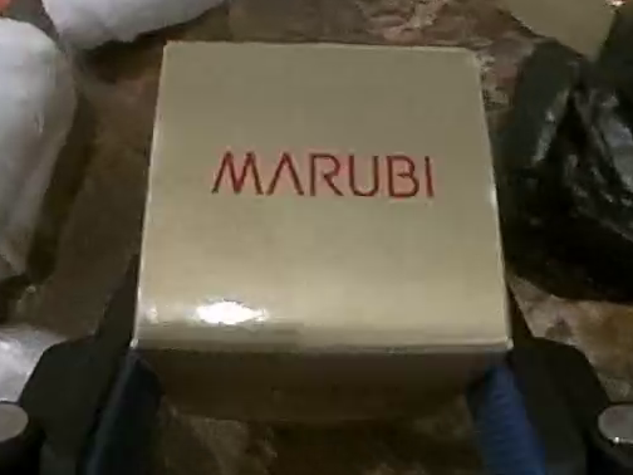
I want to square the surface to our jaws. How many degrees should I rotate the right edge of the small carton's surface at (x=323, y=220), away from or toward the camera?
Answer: turn it away from the camera by 1 degree
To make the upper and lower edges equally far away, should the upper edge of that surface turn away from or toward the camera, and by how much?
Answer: turn it toward the camera by 19 degrees
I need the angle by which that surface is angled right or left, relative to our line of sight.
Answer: right by 1 degree
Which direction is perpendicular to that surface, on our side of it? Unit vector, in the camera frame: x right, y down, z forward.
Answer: x=0.01, y=-0.31, z=-0.95
